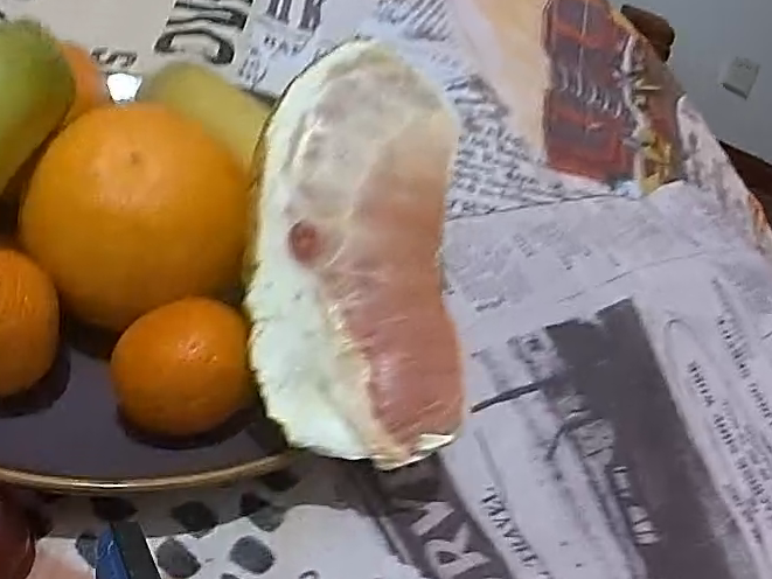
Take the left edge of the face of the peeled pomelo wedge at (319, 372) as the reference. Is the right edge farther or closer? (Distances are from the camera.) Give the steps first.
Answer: Normal (right, down, forward): [0.38, -0.40, -0.83]
Result: Farther
